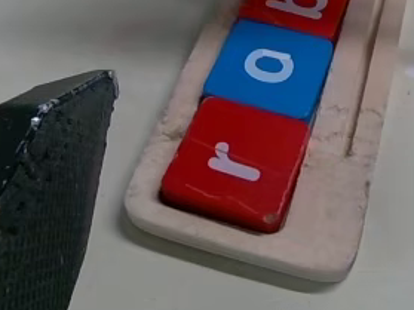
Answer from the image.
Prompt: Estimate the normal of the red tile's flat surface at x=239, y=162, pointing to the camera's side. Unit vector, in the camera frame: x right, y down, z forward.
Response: (-0.06, -0.52, -0.85)

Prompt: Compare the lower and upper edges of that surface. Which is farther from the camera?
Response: The upper edge.

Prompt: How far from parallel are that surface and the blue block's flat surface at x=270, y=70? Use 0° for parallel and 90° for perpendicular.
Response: 1°.

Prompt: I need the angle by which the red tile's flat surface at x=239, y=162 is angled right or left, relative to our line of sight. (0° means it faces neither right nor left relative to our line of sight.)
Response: Left by 1°.

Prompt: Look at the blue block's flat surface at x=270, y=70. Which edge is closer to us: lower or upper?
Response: The lower edge.

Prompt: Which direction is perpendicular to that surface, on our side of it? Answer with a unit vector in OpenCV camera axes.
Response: (-0.05, -0.53, -0.85)

